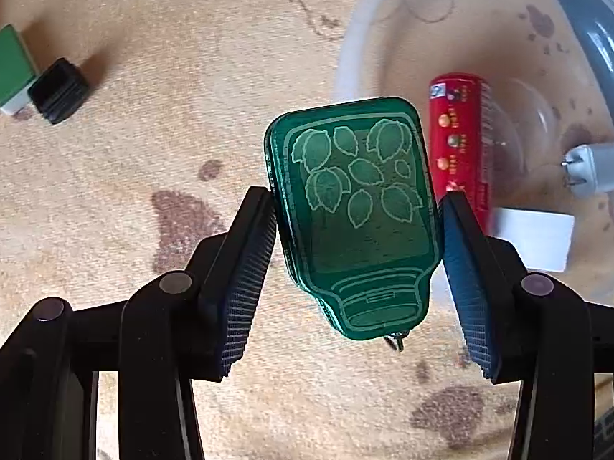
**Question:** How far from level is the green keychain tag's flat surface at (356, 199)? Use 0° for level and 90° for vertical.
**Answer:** 11 degrees

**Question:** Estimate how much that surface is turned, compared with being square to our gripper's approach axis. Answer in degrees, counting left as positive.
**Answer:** -8

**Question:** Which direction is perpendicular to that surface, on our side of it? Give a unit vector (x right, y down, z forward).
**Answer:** x=0.03, y=0.15, z=-0.99

